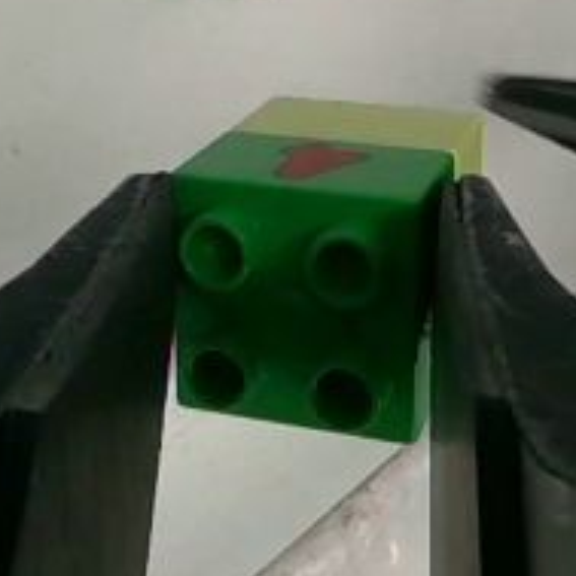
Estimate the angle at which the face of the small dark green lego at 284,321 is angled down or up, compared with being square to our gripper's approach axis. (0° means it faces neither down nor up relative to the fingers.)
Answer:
38° up
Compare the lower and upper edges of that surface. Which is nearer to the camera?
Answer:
Upper
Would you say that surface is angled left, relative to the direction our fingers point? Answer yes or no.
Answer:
Yes
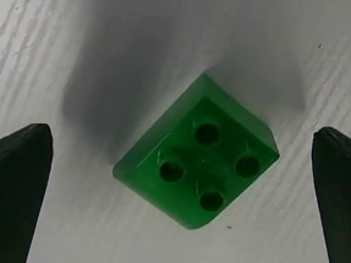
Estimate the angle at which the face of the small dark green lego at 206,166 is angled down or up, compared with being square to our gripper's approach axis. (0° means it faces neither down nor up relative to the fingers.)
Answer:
31° up
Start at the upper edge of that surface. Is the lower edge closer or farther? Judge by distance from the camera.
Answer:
Farther
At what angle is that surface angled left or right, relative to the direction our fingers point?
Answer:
3° right
